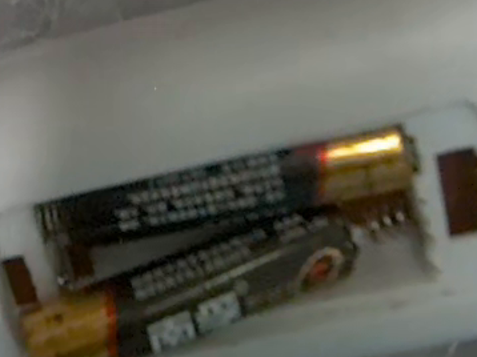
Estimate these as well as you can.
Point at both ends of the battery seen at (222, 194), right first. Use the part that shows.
(416, 159) and (38, 227)
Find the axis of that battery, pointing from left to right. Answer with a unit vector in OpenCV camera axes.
x=0.98, y=-0.18, z=-0.03
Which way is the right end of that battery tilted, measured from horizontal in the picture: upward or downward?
upward
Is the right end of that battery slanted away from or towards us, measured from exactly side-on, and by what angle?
3 degrees towards us
